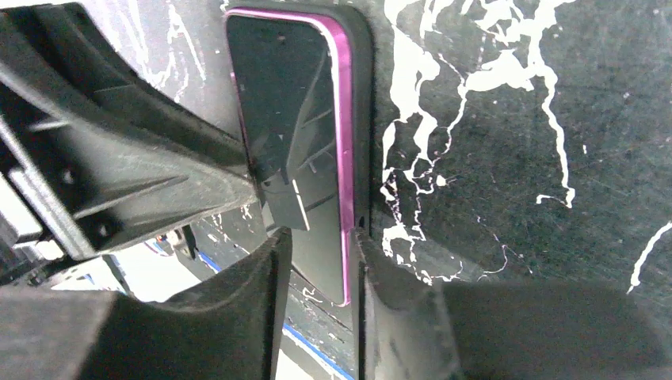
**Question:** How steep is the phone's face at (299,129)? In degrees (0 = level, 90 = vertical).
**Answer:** 1°

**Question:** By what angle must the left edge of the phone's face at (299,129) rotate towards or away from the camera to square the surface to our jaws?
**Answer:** turn it towards the camera by 40°

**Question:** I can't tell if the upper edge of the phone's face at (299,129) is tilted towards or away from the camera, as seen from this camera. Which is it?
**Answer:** towards the camera

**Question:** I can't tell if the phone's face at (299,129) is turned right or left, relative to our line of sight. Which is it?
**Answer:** left

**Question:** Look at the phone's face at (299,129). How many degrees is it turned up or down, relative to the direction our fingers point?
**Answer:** up by 14°

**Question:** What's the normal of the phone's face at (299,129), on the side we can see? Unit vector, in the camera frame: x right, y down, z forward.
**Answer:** (-0.63, 0.45, -0.63)

